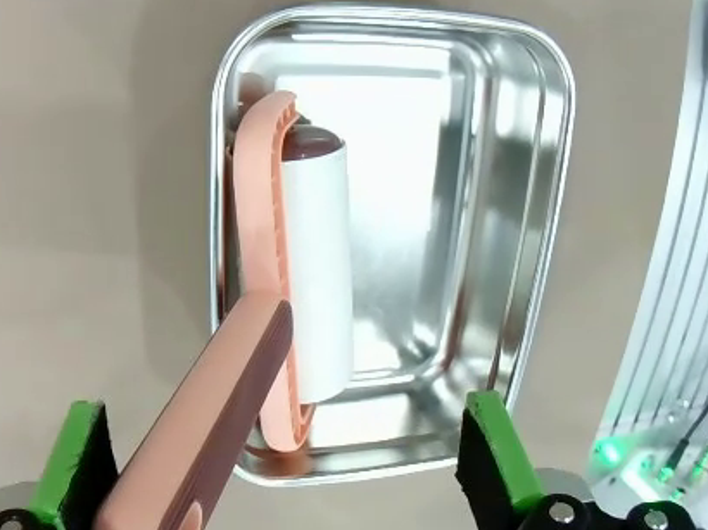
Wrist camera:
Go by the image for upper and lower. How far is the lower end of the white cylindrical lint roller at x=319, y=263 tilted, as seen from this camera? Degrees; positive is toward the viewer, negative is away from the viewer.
-27
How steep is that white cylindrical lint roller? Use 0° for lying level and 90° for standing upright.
0°
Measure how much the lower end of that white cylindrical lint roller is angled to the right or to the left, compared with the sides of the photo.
3° right
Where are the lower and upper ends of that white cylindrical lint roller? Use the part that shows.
x=327, y=402 and x=311, y=124
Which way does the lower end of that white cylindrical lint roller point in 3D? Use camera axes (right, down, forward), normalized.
x=0.03, y=0.90, z=0.43
